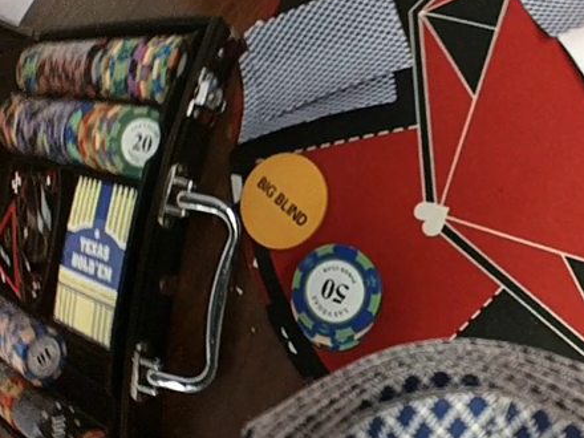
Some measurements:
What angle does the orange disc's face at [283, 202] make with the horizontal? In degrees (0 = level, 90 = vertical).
2 deg
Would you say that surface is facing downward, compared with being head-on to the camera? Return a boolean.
false
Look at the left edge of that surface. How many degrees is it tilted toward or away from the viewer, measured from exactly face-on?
away by 25 deg
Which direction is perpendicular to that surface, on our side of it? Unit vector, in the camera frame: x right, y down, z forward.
x=-0.39, y=-0.16, z=-0.91
